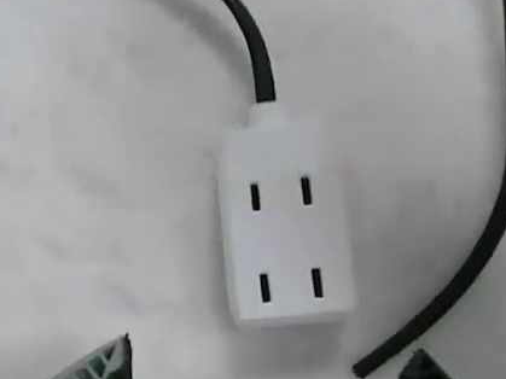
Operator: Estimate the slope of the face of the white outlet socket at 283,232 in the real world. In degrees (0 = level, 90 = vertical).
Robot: 2 degrees.
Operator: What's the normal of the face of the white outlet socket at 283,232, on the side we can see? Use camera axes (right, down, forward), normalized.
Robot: [-0.03, -0.21, -0.98]
